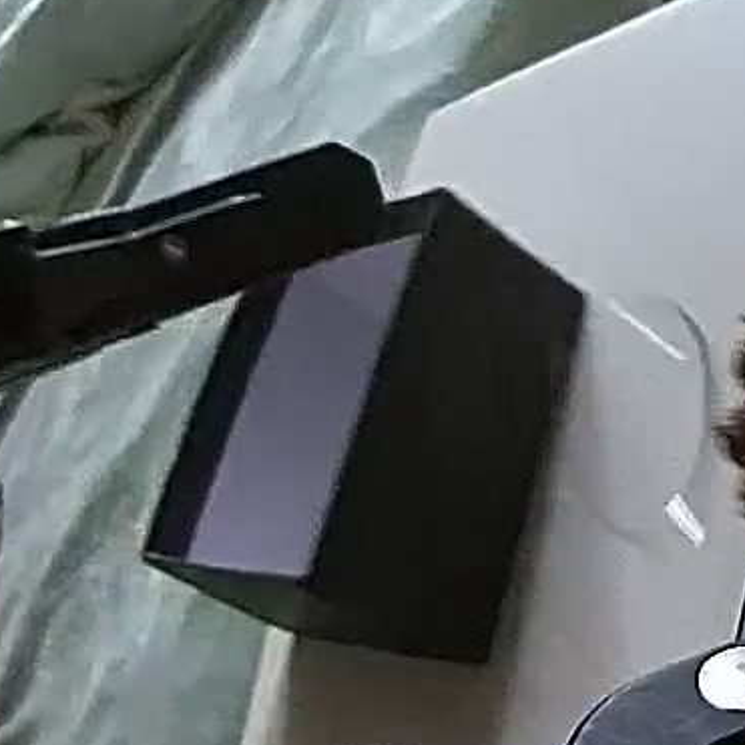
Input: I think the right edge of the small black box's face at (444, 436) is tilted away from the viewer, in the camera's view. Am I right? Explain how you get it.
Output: Normal (right, down, forward): x=0.56, y=-0.11, z=-0.82
Result: Yes.
